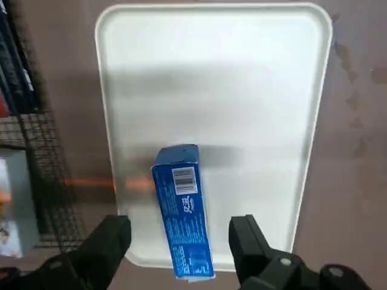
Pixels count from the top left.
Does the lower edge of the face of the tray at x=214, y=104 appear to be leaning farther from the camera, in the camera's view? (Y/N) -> Y
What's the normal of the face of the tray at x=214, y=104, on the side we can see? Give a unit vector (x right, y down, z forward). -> (-0.07, 0.34, -0.94)
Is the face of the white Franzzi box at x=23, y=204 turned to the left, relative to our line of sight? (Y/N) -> N
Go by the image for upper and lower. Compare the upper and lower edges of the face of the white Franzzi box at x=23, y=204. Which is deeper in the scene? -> Lower
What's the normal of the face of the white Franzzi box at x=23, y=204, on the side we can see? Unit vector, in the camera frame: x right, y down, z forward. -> (0.99, 0.11, -0.07)
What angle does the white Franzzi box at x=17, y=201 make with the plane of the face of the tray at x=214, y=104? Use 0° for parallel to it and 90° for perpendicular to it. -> 4 deg
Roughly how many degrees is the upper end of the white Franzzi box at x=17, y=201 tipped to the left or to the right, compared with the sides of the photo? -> 6 deg left
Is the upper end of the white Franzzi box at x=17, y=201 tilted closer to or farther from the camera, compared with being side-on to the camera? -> Closer
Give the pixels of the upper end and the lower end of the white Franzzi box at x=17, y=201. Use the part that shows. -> x=11, y=148 and x=23, y=255
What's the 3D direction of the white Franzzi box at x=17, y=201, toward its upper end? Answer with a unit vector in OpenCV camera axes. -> (0.11, -0.96, -0.27)
